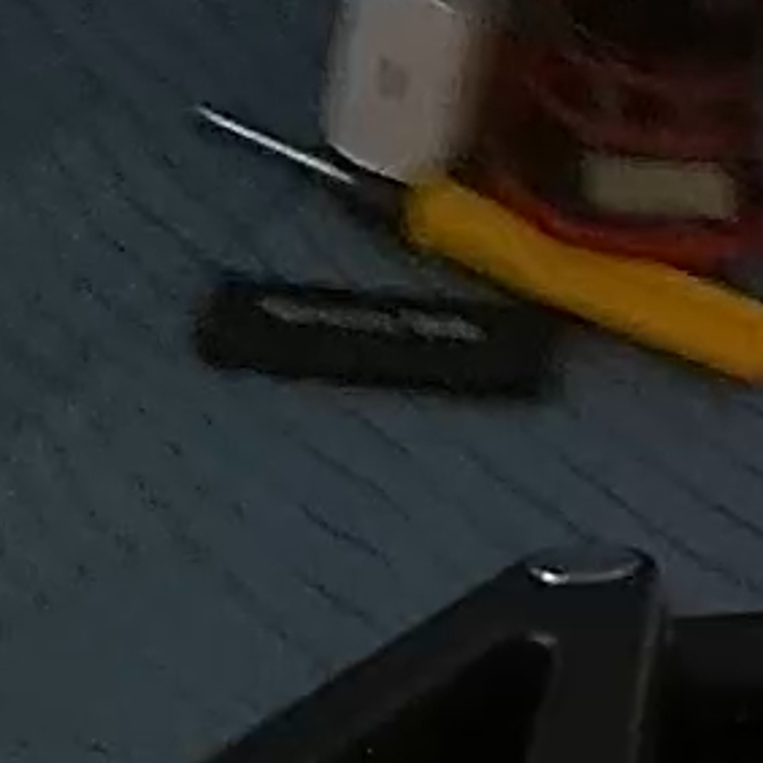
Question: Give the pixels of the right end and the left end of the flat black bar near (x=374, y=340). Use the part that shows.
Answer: (x=556, y=360) and (x=193, y=317)

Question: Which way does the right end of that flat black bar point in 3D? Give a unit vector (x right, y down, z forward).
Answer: x=0.99, y=0.08, z=-0.11

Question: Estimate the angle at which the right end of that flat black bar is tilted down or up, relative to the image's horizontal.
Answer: 7° down

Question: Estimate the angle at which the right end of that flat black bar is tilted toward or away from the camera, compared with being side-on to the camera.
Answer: 7° toward

